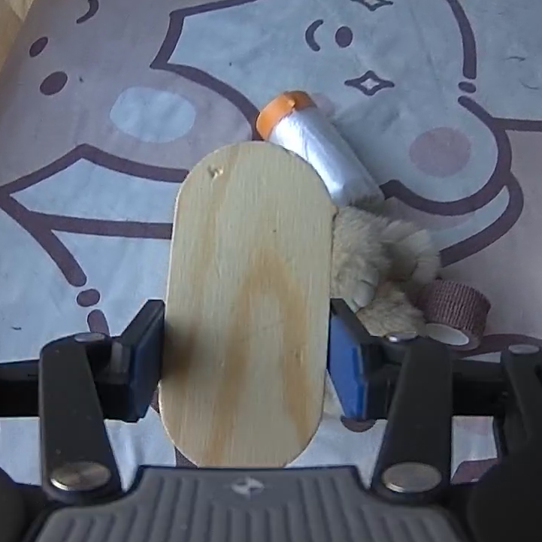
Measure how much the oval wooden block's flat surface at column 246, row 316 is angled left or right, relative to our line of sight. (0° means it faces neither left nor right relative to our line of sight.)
0°

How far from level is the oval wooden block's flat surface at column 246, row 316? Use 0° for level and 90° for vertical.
19°

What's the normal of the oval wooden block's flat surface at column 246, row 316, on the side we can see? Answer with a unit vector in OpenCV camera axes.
x=0.05, y=-0.03, z=-1.00

